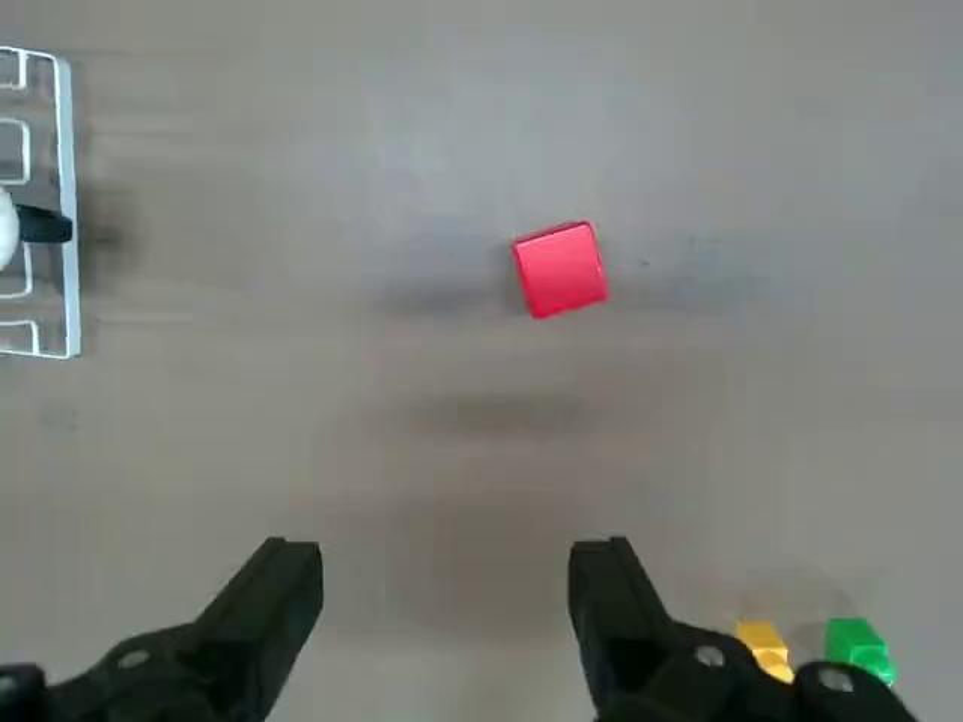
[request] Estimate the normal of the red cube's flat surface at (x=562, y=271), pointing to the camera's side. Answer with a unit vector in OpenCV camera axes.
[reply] (0.00, 0.22, -0.97)
